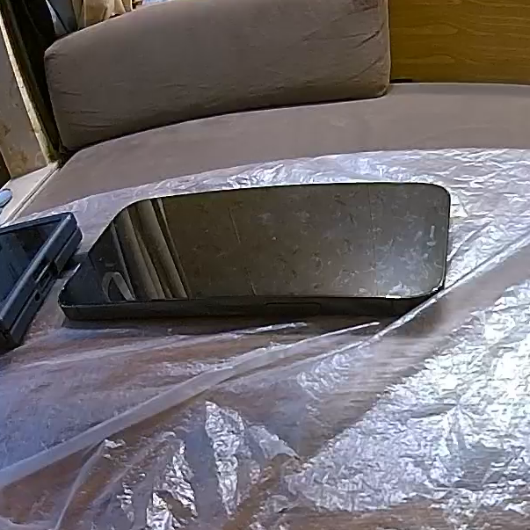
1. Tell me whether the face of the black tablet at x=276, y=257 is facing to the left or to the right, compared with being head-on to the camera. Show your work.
Normal (right, down, forward): [-0.23, -0.78, -0.58]
Result: To the left
